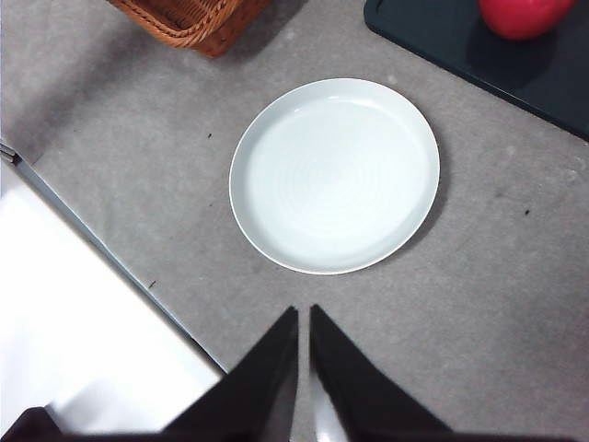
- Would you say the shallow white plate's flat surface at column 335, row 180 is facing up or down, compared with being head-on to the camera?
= up
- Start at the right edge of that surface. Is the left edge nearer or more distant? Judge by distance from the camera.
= more distant
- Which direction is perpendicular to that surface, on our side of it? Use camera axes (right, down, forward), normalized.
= [-0.25, -0.30, -0.92]
